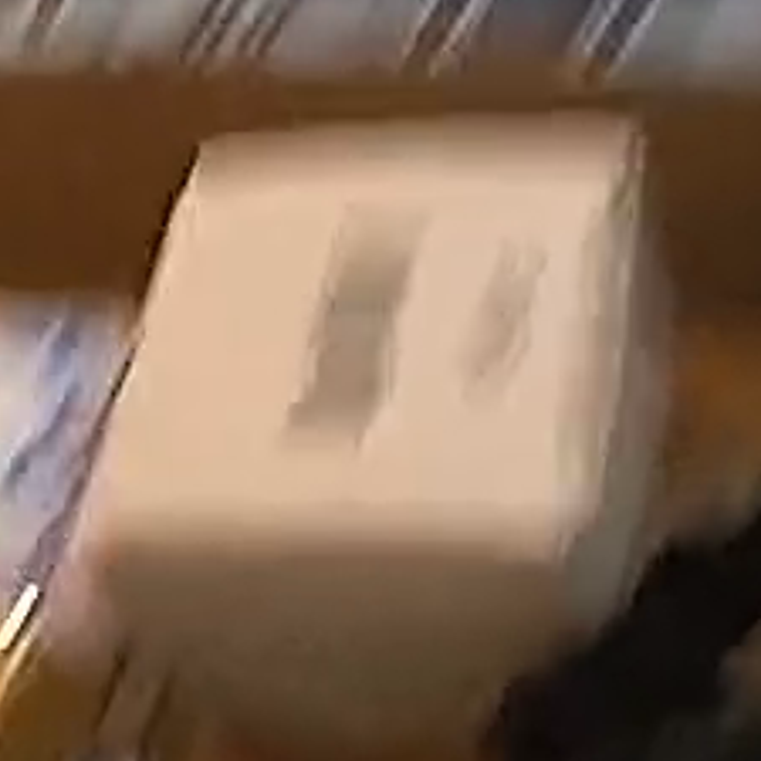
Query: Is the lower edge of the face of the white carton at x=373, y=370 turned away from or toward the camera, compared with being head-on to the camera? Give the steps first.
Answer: Normal (right, down, forward): (-0.24, -0.59, -0.77)
Result: Toward the camera.
